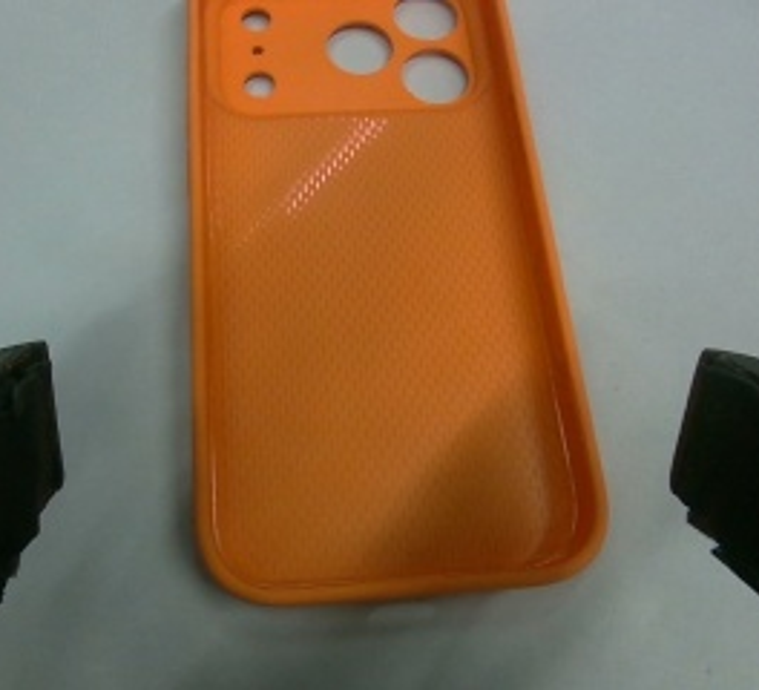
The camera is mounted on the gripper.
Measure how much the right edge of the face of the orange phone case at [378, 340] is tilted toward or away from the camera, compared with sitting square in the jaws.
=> 1 deg away
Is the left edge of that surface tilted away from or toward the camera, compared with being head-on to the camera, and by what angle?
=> 8 deg toward
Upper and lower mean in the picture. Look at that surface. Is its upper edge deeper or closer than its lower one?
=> deeper
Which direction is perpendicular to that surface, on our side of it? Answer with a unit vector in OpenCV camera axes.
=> x=0.13, y=-0.31, z=-0.94
